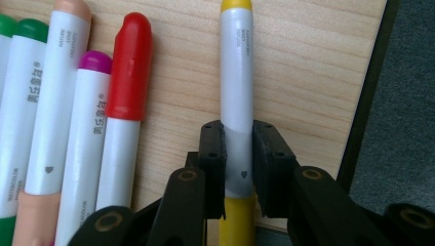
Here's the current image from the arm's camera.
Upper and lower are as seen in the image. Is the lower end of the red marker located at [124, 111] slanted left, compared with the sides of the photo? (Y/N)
Y
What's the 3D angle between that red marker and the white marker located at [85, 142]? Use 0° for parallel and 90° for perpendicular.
2°
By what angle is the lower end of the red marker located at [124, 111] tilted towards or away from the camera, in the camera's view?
5° away from the camera
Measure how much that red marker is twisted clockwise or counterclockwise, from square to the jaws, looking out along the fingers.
9° clockwise
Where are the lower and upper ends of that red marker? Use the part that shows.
[110, 209] and [138, 13]
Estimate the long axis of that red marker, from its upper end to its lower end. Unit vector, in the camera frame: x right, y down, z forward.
[-0.16, 0.98, 0.06]
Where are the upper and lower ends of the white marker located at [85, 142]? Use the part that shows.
[97, 51] and [72, 243]
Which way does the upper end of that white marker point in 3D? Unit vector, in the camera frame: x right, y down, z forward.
[0.14, -0.99, -0.02]
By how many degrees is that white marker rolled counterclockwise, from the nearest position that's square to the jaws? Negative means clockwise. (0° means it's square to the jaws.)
-8
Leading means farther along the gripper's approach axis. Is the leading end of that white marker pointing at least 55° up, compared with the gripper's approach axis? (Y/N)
Y
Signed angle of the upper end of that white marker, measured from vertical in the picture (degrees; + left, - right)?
-7
